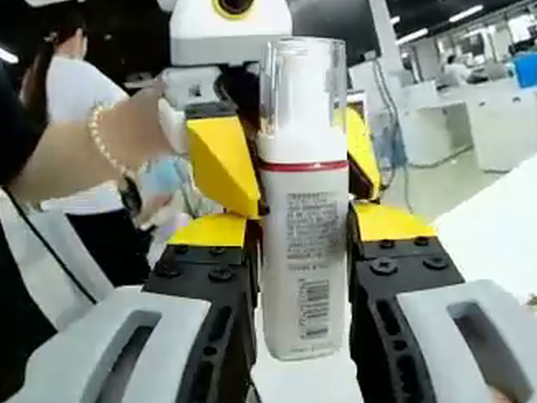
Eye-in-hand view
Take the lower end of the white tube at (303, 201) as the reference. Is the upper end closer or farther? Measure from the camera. Closer
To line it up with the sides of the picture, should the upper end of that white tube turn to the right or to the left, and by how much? Turn it right by 1 degree
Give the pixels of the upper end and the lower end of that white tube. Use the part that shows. (301, 38) and (305, 359)
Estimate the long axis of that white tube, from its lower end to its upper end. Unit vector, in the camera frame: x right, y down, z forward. [-0.02, -0.96, -0.28]
